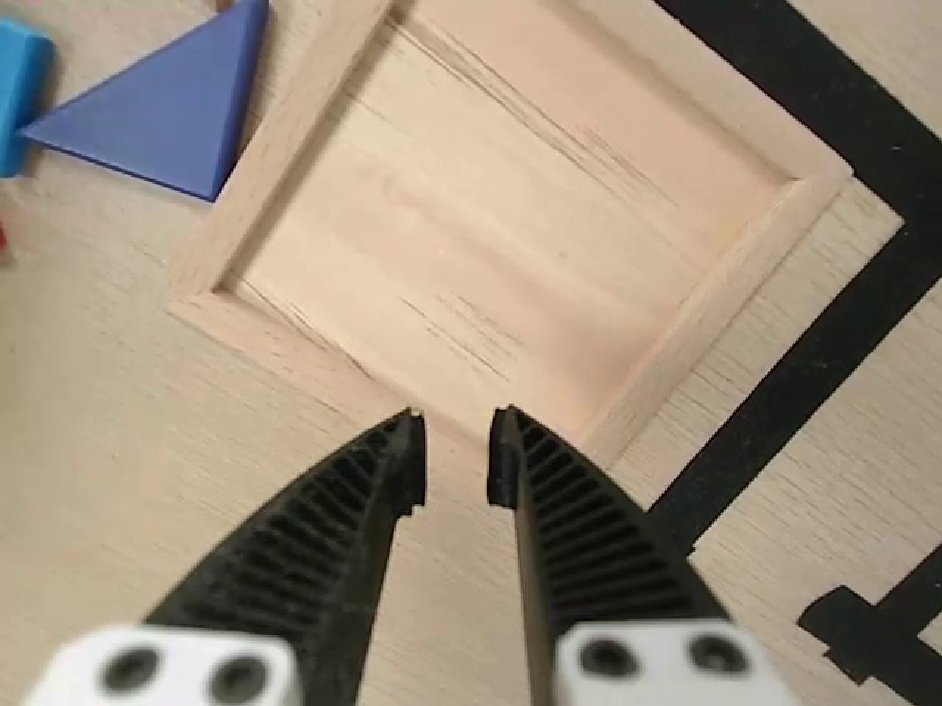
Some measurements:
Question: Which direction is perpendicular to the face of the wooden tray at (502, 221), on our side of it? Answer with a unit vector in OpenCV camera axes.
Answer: [0.02, 0.31, -0.95]

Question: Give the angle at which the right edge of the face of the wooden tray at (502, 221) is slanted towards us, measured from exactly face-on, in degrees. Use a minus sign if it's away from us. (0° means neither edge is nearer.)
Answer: -4

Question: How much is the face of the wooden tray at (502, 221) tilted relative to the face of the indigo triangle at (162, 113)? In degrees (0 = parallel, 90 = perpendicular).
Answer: 2°

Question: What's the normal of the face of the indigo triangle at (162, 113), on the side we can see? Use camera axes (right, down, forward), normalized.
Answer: [0.06, 0.30, -0.95]

